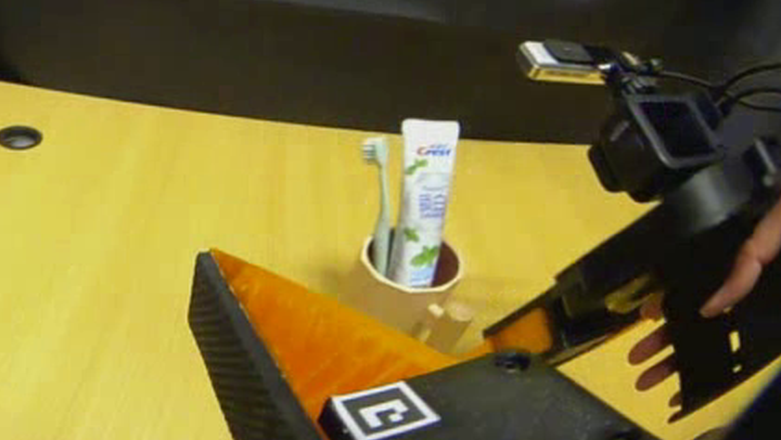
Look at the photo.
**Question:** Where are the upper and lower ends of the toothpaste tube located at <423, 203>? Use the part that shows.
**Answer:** <432, 119> and <408, 286>

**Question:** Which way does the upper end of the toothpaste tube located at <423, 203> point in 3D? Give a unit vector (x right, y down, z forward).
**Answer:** x=0.09, y=-0.97, z=-0.23

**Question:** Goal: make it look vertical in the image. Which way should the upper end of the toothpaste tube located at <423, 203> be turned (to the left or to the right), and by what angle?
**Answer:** Turn it left by 8 degrees.

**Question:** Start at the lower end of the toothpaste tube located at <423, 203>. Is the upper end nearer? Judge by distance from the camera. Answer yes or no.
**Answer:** Yes.

